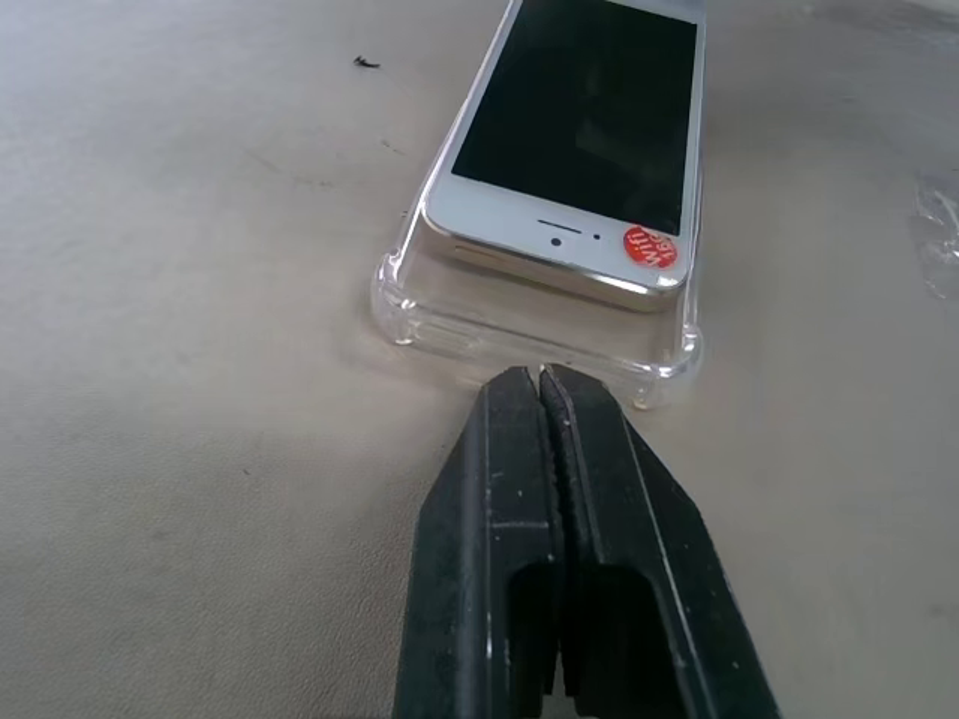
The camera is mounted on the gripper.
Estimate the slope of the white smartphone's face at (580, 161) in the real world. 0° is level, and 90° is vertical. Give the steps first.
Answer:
Normal (right, down, forward): (0.10, -0.50, -0.86)
Up: (0.12, -0.58, -0.80)
Result: 6°
